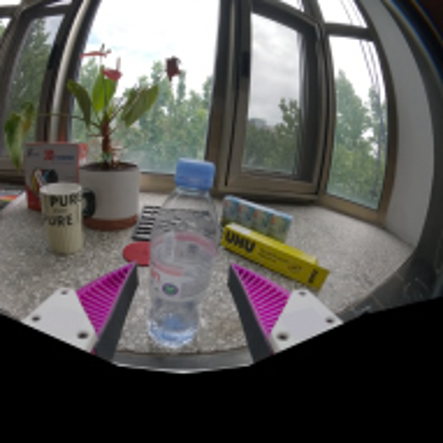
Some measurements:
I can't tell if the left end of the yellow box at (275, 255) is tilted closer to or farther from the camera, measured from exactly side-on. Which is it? Farther
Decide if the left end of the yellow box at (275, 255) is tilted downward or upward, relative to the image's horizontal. Up
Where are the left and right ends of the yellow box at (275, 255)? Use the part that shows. (223, 230) and (325, 278)
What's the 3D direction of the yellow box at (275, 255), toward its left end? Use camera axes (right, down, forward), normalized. (-0.79, -0.38, 0.47)
